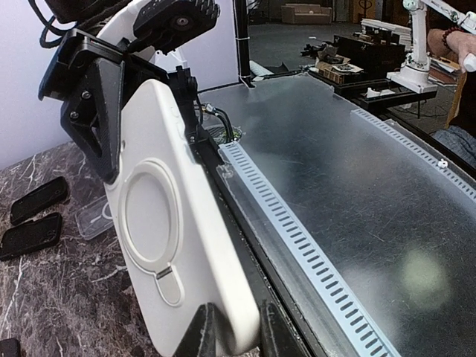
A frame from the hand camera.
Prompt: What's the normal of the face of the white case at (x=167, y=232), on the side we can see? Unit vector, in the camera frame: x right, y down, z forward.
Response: [-0.57, -0.08, -0.82]

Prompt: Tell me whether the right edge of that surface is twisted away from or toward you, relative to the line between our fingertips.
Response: toward

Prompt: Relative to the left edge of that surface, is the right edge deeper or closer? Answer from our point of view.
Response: closer

